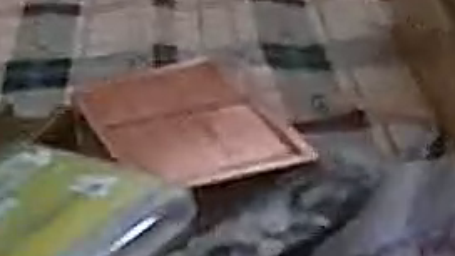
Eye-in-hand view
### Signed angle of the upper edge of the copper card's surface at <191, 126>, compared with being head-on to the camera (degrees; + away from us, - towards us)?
65

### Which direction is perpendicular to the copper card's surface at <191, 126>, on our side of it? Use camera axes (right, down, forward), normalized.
(-0.09, -0.90, -0.42)

